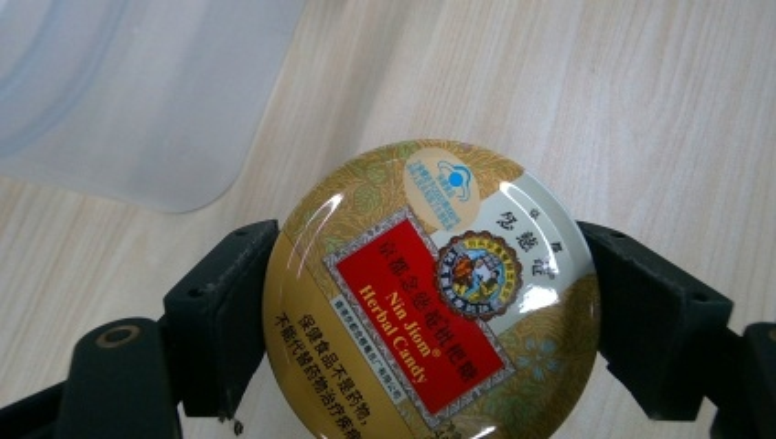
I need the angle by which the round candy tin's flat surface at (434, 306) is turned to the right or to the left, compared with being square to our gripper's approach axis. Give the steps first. Normal (right, down, forward): [-0.01, -0.08, -1.00]
Fingers: [0.00, -0.30, 0.95]
Result: 1° to the left
